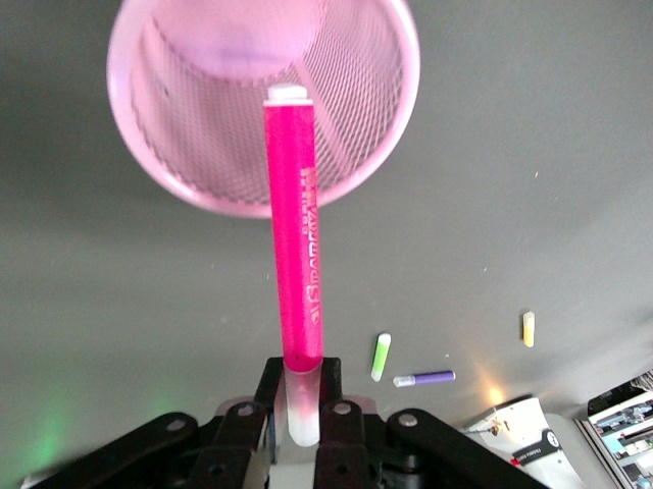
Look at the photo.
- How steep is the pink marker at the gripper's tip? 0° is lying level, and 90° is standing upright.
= 28°.
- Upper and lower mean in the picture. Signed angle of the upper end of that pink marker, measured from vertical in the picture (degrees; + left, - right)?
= 3
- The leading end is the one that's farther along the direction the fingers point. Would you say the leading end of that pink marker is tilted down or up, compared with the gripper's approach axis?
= Down.
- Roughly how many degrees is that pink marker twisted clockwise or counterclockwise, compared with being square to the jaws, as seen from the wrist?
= 0°.
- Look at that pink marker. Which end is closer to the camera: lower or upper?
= Upper.
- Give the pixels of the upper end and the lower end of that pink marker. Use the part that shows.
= (x=287, y=84) and (x=307, y=445)
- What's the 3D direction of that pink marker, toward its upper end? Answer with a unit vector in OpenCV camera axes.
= [-0.02, -0.93, -0.37]
